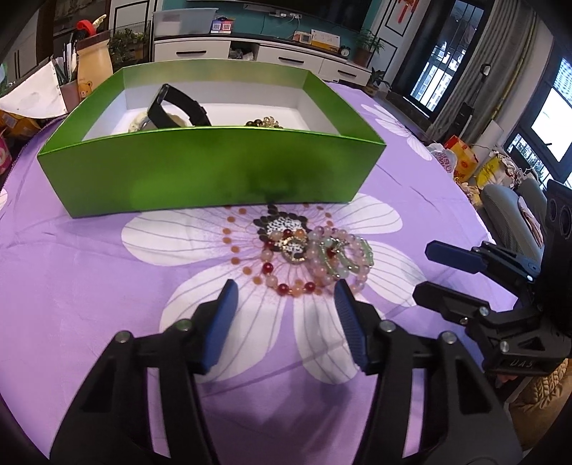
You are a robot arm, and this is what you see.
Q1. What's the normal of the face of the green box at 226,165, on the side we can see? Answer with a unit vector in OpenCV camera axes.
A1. (0.24, 0.84, -0.49)

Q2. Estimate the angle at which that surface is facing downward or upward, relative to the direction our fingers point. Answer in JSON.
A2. {"direction": "down", "degrees": 43}

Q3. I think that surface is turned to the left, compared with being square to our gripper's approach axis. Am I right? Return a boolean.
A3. false

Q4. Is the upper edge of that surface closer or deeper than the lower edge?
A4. closer

